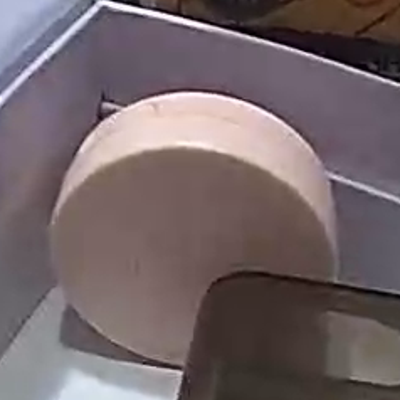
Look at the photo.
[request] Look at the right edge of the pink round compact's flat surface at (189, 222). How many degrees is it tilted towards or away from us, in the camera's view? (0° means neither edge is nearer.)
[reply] towards us by 8°
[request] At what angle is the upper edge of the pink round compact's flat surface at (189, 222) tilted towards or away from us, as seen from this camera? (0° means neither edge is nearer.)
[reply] towards us by 31°
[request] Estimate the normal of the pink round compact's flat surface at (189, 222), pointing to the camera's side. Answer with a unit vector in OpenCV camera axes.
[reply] (-0.10, 0.49, -0.86)
